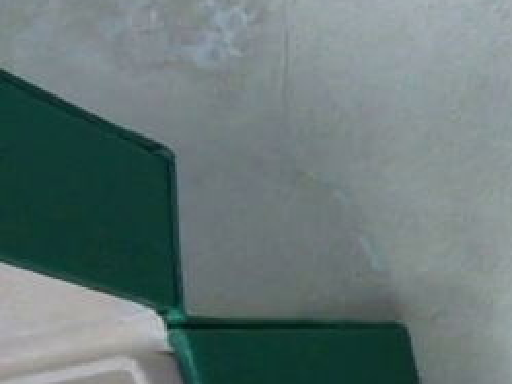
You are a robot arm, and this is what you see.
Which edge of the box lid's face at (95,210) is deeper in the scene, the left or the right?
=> the right edge
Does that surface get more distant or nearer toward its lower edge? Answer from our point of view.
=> nearer
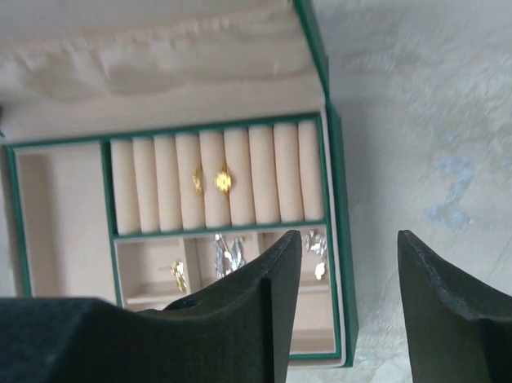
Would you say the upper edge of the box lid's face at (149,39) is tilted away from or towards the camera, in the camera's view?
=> towards the camera
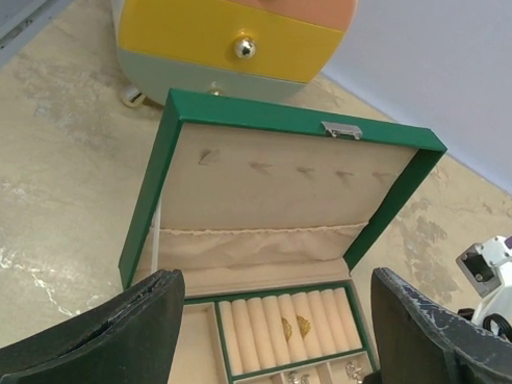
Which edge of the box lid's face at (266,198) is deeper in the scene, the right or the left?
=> the right edge
